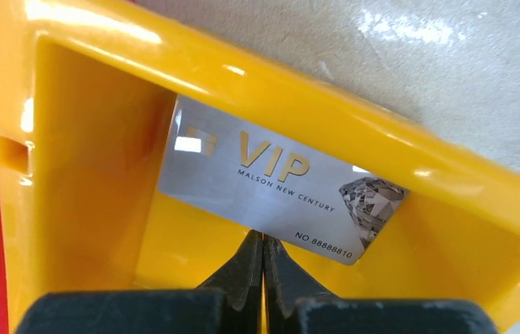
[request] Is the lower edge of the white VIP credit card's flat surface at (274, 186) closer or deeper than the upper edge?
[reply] deeper
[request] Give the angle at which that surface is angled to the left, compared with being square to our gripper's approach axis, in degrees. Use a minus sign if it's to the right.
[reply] 5
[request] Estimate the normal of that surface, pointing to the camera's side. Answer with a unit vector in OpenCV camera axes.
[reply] [-0.10, 0.37, -0.92]
